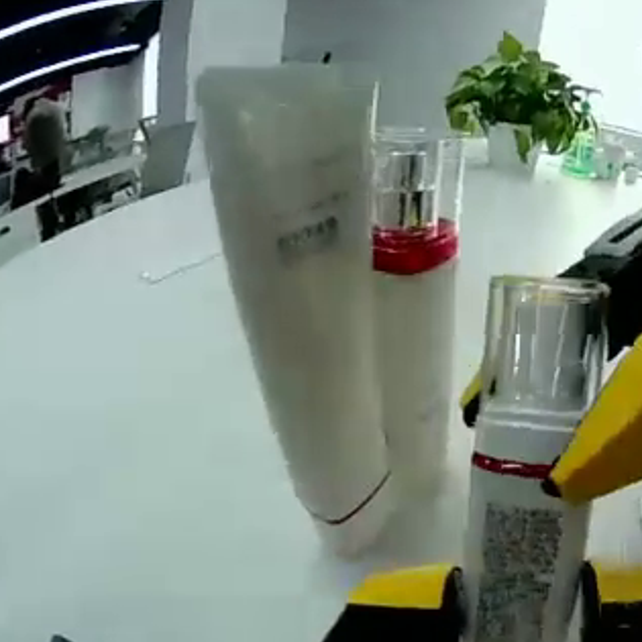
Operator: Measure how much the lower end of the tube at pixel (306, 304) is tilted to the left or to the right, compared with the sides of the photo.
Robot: 8 degrees right
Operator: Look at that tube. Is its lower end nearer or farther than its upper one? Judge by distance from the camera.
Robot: Farther
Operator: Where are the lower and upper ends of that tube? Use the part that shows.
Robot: (363, 550) and (295, 54)
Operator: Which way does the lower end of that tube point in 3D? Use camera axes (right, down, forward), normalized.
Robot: x=0.14, y=0.88, z=0.45
